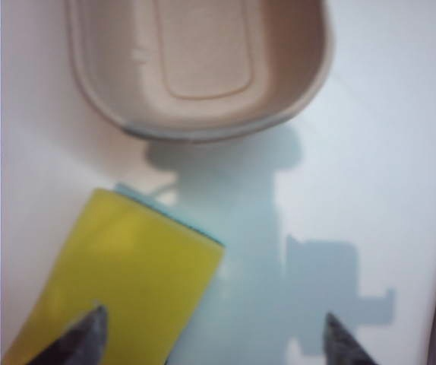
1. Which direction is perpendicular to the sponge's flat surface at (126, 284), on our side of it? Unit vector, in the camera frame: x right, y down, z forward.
[-0.01, -0.09, -1.00]
